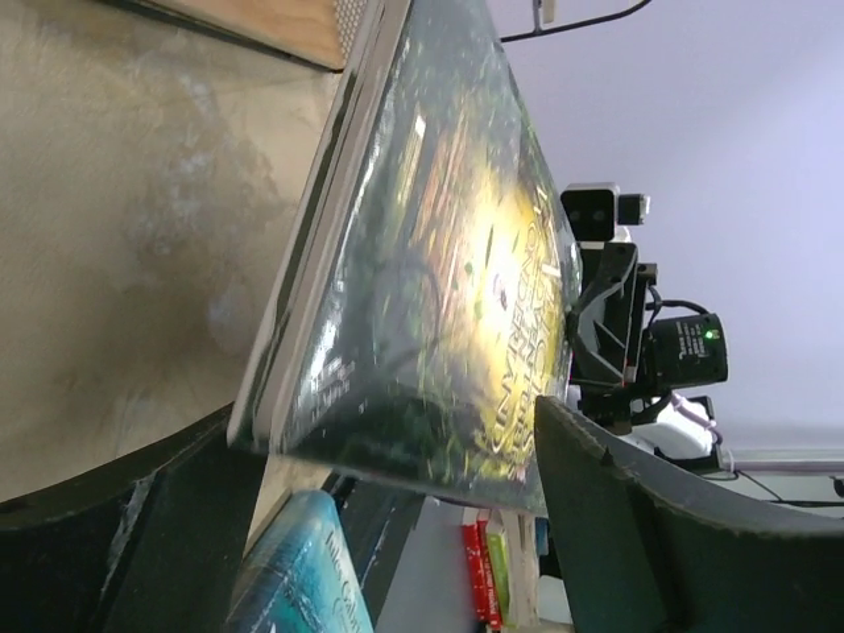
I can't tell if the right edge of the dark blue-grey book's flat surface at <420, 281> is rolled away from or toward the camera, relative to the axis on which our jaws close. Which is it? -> Away
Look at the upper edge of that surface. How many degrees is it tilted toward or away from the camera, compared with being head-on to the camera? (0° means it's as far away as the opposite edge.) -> 1 deg toward
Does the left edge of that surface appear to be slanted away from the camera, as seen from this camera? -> No
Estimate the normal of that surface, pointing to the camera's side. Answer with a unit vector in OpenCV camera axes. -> x=0.88, y=0.04, z=-0.48
